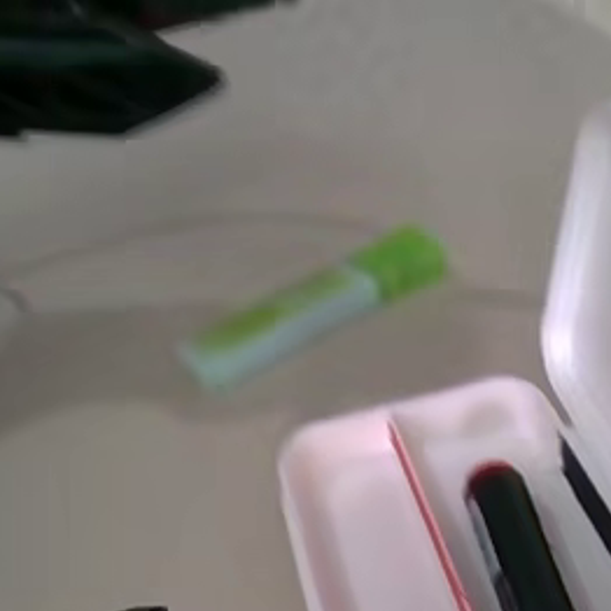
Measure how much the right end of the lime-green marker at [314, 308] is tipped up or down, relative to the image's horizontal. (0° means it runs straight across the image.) up by 28°
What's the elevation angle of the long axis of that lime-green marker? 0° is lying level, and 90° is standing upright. 0°
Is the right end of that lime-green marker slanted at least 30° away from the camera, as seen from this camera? no
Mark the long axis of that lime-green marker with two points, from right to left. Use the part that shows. [439, 243] and [191, 374]
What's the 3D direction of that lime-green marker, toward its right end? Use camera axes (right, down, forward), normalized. [0.83, -0.44, 0.34]
